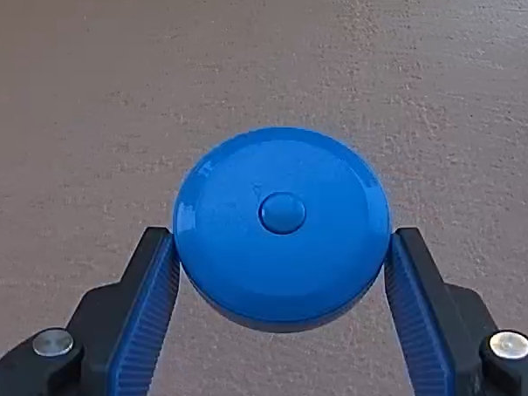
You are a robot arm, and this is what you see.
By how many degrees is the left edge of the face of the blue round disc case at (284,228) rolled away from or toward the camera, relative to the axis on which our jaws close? 1 deg away.
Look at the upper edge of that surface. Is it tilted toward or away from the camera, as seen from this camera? Away.
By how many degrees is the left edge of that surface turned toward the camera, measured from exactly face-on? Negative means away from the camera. 0
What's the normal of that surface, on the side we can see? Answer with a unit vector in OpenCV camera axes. x=-0.04, y=-0.41, z=-0.91
